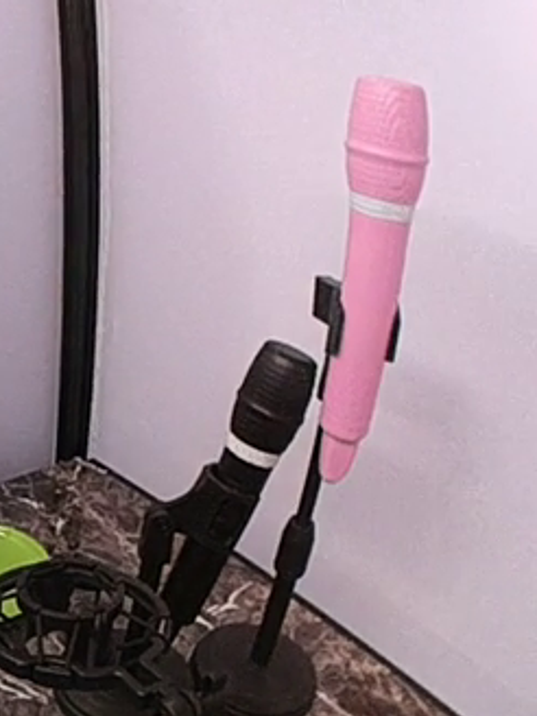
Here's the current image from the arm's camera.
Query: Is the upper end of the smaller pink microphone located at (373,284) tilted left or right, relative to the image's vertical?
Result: Right
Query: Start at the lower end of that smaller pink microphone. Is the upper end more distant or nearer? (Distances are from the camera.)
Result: Nearer
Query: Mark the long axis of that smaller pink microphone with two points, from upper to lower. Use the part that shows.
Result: (395,80) and (329,482)
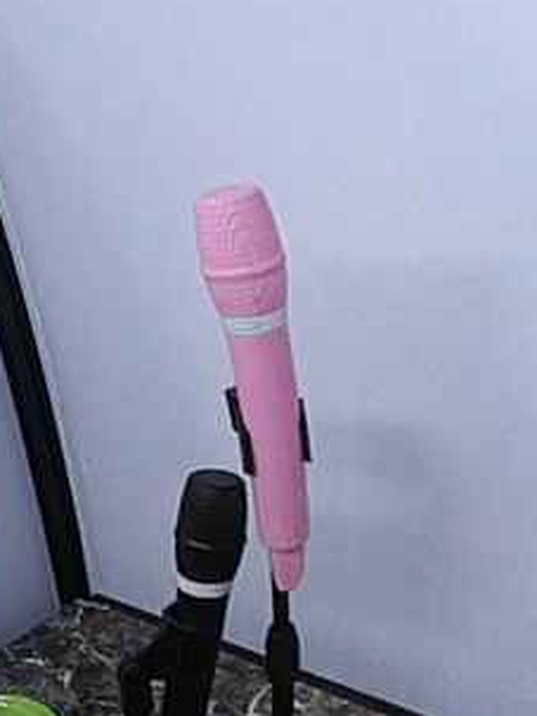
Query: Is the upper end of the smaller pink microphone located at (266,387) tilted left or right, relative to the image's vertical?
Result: Left
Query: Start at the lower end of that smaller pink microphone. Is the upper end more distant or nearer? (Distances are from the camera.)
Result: Nearer
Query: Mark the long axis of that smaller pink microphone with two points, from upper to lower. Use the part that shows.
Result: (224,187) and (287,590)
